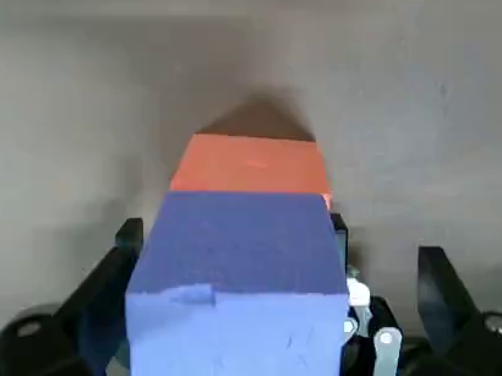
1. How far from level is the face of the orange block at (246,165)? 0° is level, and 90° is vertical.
87 degrees.
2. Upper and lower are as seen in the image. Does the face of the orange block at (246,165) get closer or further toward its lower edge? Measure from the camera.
Closer.
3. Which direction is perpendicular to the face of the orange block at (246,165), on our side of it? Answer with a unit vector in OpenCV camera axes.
[0.08, -0.92, -0.38]
